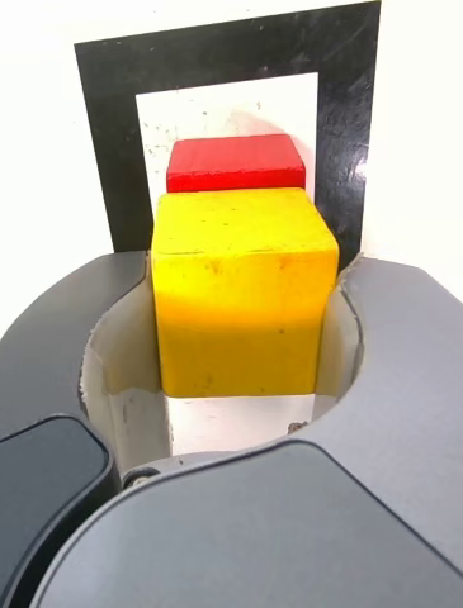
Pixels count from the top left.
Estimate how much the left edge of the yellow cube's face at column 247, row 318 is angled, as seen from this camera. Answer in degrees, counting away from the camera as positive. -4
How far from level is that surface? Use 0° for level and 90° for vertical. 7 degrees.
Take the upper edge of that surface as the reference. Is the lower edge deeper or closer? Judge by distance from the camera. Deeper.
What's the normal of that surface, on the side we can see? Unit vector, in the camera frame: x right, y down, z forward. [0.03, 0.42, -0.91]
